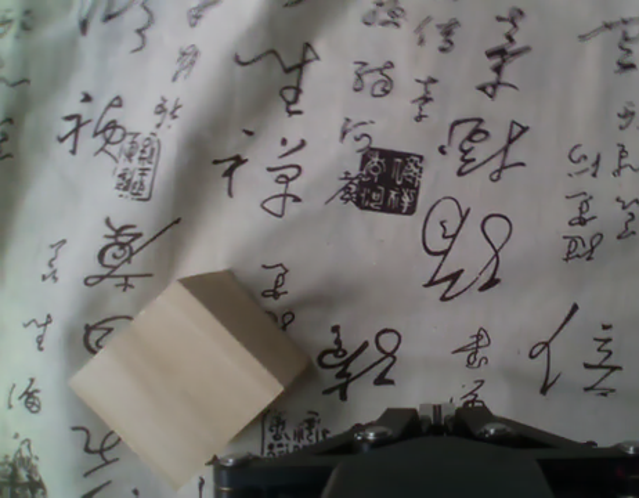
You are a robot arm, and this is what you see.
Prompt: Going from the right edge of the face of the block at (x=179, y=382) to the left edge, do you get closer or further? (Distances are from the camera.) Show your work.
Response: Normal (right, down, forward): (-0.18, 0.02, -0.98)
Result: Further.

